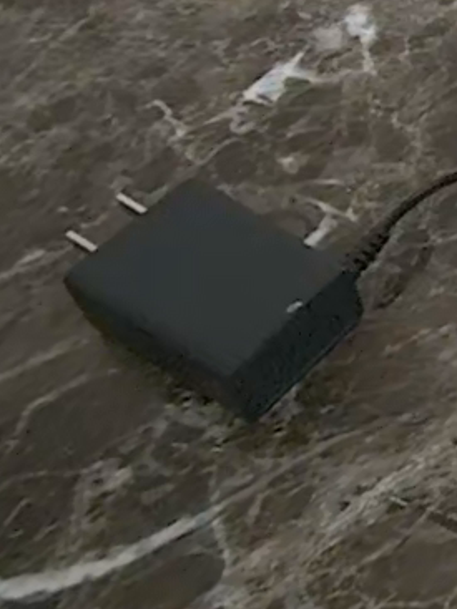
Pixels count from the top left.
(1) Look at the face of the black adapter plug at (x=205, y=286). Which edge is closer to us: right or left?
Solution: The right edge
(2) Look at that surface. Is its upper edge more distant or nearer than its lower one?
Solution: More distant
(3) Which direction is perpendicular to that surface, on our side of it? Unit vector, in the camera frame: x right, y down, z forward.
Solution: (-0.25, -0.49, -0.83)
